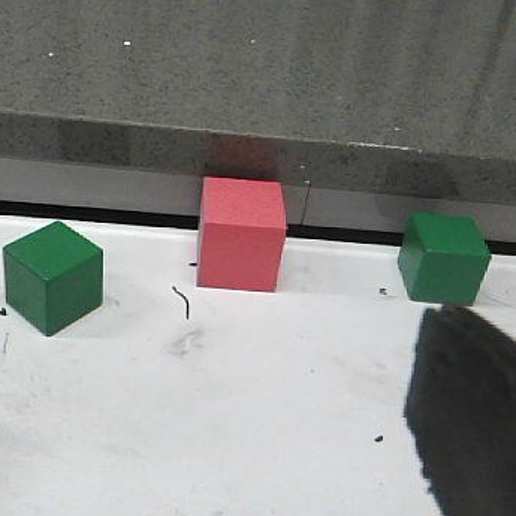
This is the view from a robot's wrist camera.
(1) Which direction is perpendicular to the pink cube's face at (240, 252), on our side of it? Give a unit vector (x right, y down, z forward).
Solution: (0.04, 0.64, -0.77)
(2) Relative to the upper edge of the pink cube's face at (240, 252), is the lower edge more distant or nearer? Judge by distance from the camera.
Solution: more distant
